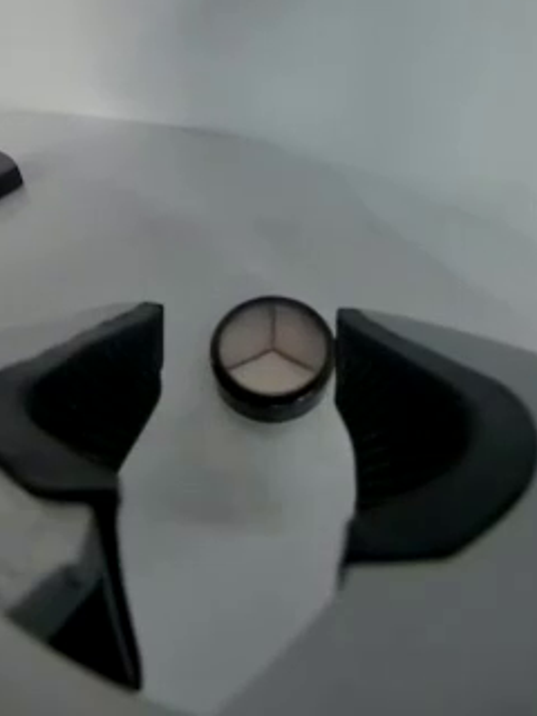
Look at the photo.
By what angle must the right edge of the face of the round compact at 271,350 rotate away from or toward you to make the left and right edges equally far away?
0°.
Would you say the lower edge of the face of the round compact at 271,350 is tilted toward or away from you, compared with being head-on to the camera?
Toward.
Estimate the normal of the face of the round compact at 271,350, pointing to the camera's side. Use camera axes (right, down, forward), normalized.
[-0.01, -0.45, -0.89]
